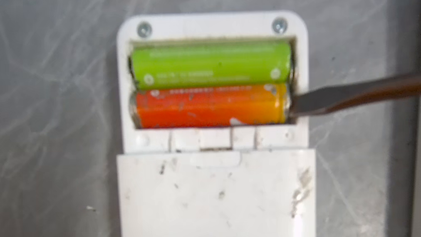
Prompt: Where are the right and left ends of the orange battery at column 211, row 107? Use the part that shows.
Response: column 289, row 101 and column 131, row 113

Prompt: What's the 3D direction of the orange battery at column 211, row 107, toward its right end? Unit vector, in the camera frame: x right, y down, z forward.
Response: x=1.00, y=-0.07, z=-0.04

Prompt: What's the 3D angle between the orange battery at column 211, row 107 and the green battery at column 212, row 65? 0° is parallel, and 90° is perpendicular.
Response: 1 degree

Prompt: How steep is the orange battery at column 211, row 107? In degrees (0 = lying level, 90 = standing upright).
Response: 1 degree

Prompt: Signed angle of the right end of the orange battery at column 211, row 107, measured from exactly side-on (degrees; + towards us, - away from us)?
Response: 2

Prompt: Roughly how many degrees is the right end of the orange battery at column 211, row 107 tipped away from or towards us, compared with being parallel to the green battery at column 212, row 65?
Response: 0 degrees

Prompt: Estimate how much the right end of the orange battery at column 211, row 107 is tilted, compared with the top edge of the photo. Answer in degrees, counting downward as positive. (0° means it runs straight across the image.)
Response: -4

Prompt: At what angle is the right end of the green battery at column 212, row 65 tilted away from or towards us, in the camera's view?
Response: 1 degree towards

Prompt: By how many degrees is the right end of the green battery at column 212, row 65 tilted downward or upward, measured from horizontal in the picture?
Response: 3 degrees up

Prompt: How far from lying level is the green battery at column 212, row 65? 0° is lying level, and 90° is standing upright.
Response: 1 degree

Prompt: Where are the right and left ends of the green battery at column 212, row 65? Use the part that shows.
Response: column 292, row 61 and column 131, row 69

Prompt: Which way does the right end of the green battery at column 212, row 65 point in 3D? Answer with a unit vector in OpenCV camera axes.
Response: x=1.00, y=-0.06, z=-0.03

